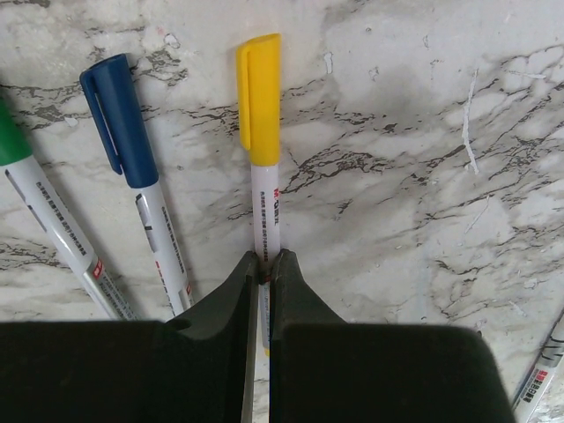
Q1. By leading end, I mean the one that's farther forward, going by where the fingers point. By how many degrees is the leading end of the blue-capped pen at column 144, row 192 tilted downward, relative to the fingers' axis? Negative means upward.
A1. -69

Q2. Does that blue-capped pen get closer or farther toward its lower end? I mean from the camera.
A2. farther

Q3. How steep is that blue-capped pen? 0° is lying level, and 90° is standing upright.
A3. 1 degree

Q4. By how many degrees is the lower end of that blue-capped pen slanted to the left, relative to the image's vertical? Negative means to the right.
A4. -19

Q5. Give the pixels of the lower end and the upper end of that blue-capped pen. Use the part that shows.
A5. column 186, row 310 and column 98, row 57

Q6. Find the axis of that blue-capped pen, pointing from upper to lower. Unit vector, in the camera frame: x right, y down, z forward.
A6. (0.12, 0.87, 0.47)

